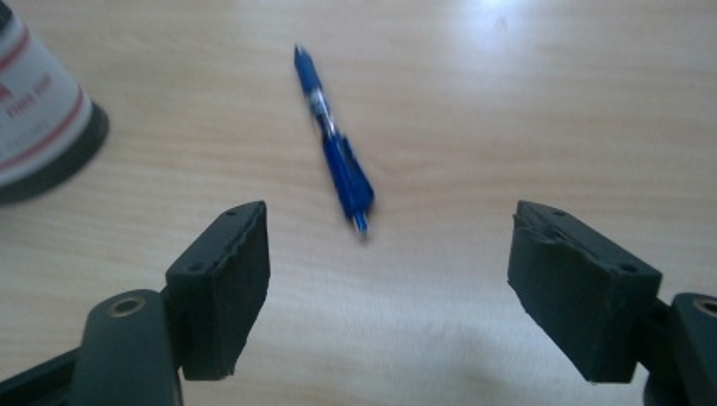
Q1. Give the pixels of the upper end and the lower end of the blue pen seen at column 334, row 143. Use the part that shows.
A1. column 296, row 46 and column 368, row 233

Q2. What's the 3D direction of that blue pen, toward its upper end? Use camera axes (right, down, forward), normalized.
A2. [-0.31, -0.78, 0.55]

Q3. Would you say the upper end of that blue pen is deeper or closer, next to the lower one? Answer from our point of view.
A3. deeper

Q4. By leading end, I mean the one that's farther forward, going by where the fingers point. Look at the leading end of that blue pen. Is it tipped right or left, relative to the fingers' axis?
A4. left

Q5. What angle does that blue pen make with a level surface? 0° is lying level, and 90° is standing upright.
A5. 1°

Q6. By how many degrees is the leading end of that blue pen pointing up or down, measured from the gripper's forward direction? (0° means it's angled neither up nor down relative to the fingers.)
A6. up by 37°

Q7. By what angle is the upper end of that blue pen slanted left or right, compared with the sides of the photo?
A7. left by 21°

